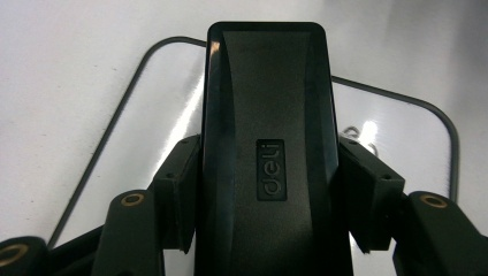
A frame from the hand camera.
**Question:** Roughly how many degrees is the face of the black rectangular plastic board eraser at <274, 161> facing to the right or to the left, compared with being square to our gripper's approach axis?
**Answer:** To the right by 1 degree

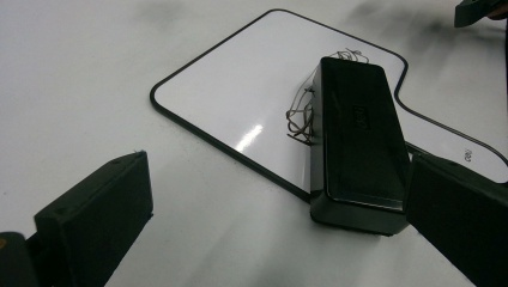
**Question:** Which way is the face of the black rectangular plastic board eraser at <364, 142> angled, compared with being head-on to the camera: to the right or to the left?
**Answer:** To the right

